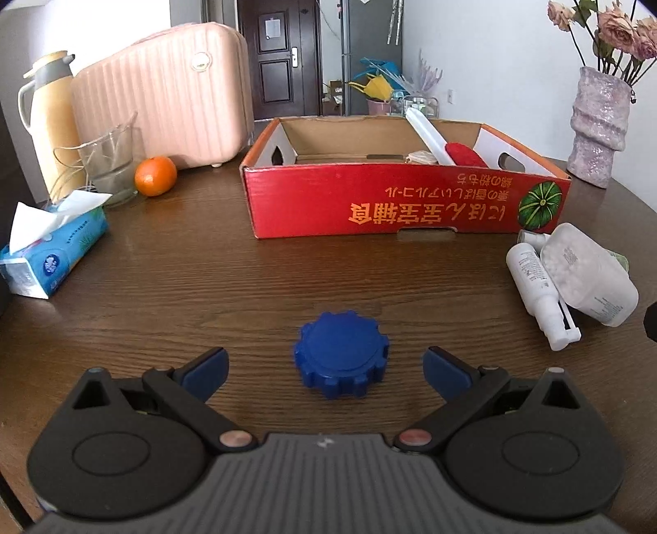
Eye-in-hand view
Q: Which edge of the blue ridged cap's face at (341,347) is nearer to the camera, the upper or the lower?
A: lower
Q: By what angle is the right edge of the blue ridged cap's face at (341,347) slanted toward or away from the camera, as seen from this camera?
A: 0°
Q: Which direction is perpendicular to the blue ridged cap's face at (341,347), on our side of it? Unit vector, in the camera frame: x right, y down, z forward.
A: x=-0.03, y=-0.76, z=-0.64
